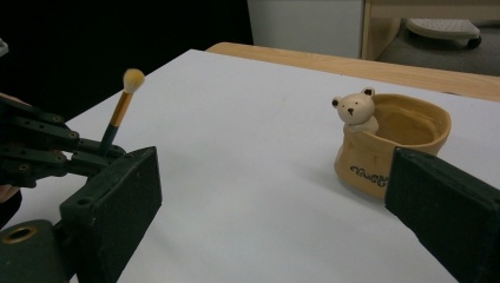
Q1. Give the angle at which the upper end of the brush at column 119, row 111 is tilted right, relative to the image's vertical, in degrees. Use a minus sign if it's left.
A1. 23

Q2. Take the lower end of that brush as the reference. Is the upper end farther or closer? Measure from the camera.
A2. closer

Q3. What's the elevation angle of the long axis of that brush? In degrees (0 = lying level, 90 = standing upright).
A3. 43°

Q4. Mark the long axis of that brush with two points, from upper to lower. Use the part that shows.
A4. column 137, row 69 and column 101, row 154

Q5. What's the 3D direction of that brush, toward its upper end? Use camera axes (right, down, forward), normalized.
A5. [0.57, -0.58, -0.57]

